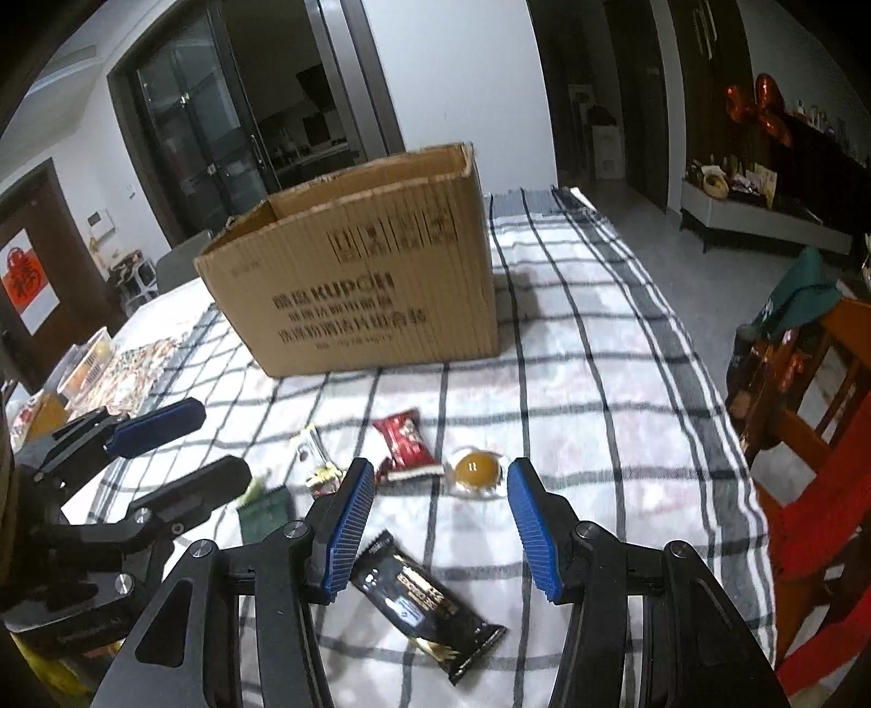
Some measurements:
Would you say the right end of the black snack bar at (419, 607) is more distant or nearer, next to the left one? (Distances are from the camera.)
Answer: Nearer
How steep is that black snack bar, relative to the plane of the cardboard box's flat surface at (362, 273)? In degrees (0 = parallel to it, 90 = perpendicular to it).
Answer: 38°
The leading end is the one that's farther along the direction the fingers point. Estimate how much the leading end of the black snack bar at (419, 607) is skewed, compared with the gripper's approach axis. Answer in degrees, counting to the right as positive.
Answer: -46
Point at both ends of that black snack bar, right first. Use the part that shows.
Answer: (482, 659) and (362, 548)
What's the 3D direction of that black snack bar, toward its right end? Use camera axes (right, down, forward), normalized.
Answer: [0.69, 0.35, -0.63]
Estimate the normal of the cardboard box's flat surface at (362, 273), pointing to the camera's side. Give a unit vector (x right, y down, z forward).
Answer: [-0.09, 0.71, -0.70]
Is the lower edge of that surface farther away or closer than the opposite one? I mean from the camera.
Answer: Farther away
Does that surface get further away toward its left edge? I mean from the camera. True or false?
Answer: True
